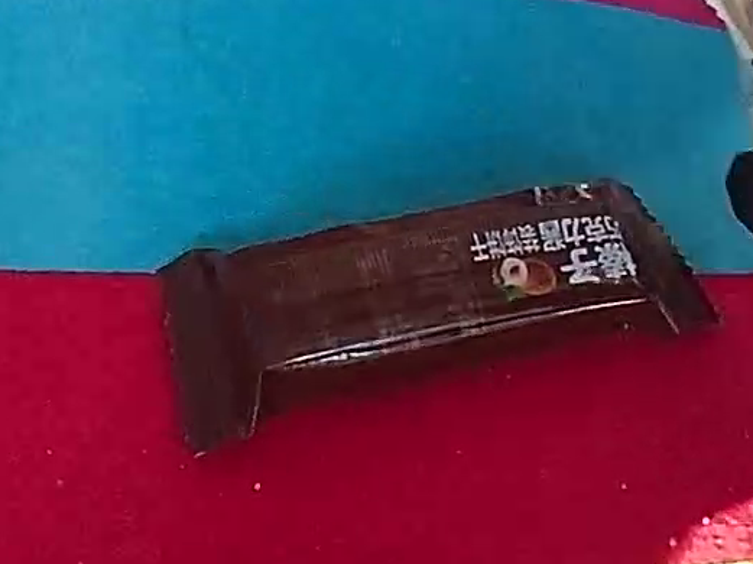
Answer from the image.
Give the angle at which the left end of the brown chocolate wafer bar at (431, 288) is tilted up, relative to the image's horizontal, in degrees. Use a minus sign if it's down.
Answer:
-13
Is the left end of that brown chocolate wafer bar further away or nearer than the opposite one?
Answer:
nearer
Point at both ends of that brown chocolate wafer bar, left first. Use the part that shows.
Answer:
(164, 356) and (701, 234)
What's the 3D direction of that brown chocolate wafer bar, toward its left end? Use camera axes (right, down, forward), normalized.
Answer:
[-0.97, 0.22, -0.12]
